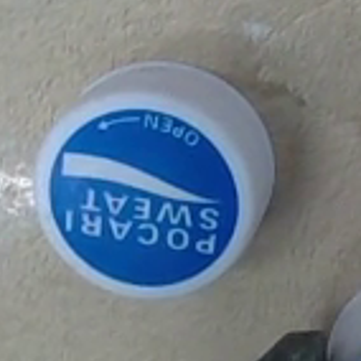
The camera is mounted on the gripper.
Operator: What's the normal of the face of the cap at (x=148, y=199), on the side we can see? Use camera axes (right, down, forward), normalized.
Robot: x=-0.18, y=0.30, z=-0.94
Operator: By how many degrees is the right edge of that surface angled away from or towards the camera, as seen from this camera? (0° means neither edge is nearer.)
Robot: 13° towards
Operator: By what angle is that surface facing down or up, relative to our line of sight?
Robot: 19° down
